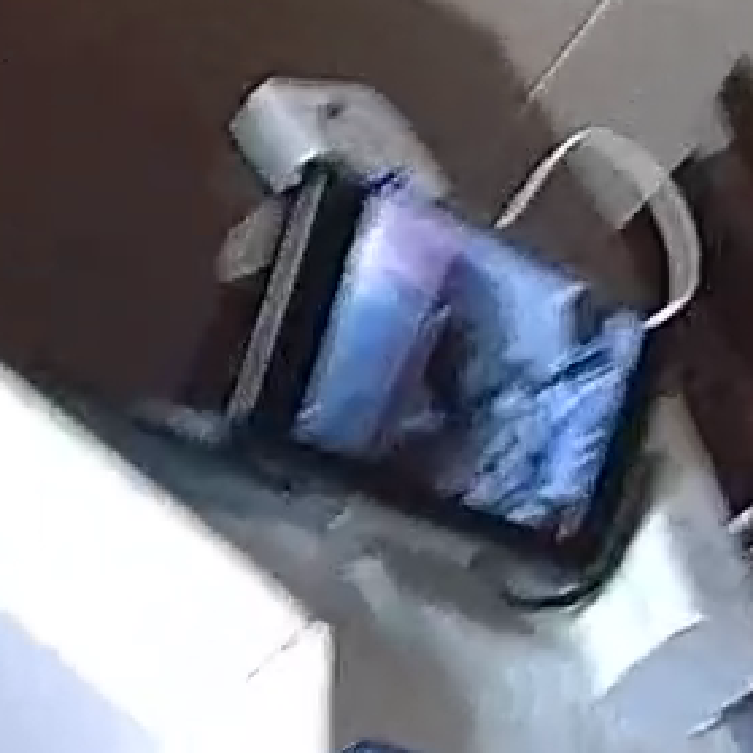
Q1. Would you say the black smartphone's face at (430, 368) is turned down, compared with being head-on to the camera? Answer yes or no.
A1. yes

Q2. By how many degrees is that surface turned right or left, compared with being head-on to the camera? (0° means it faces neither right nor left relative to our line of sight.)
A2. 42° right

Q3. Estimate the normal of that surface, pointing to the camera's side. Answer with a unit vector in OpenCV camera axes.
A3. [0.62, 0.25, -0.75]

